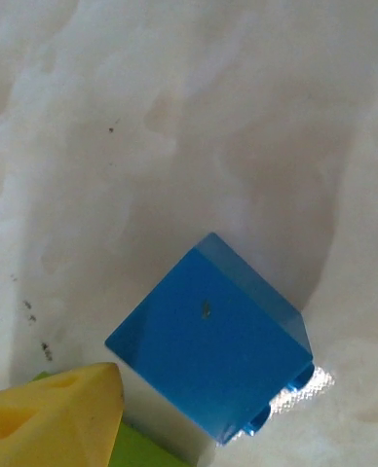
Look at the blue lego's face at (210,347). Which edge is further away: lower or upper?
lower
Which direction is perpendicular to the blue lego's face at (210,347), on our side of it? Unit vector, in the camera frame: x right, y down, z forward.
x=-0.18, y=0.09, z=-0.98
